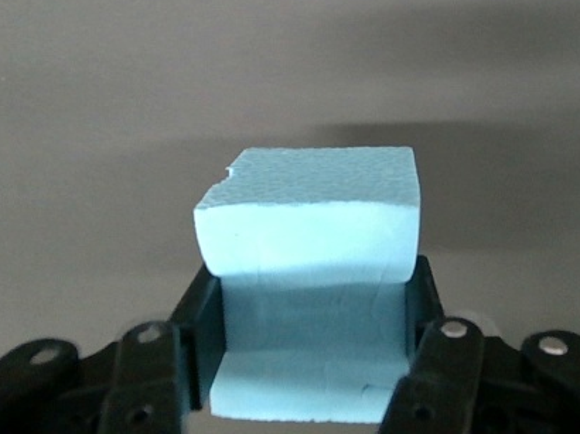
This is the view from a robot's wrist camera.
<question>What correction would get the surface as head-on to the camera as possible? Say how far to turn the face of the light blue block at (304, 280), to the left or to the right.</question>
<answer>Turn it to the right by 8°.</answer>
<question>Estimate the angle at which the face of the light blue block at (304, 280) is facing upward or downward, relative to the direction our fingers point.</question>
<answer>Downward by 5°.</answer>
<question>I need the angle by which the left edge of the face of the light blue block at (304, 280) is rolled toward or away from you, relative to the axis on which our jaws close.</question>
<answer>Away from me by 3°.</answer>
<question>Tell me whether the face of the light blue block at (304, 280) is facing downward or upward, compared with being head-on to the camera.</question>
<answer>Downward.</answer>
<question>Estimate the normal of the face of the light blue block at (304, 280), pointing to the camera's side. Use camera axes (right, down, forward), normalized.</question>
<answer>(-0.15, 0.38, -0.91)</answer>
